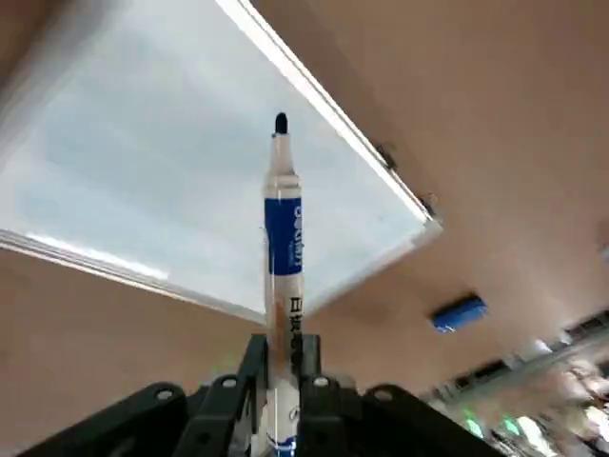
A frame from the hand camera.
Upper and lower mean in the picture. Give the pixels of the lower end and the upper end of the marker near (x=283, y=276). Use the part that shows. (x=284, y=456) and (x=281, y=112)
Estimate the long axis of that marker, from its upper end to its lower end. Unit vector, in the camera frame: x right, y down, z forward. (0.00, 0.99, 0.14)
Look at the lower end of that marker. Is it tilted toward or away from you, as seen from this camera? away
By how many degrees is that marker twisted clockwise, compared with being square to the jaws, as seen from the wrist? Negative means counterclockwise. 0
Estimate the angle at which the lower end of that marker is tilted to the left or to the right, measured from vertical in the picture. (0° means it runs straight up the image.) 0°
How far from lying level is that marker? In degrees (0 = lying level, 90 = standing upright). 40°
